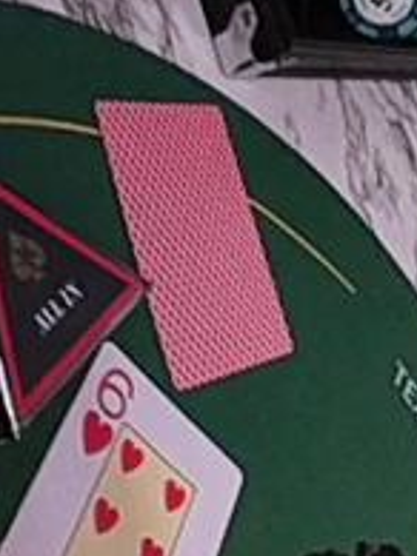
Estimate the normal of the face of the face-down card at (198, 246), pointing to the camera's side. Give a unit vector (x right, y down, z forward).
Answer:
(0.76, -0.26, -0.60)
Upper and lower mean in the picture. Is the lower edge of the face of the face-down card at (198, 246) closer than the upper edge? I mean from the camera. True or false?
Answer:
True
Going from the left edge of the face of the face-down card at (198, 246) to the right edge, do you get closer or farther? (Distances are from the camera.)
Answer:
Farther
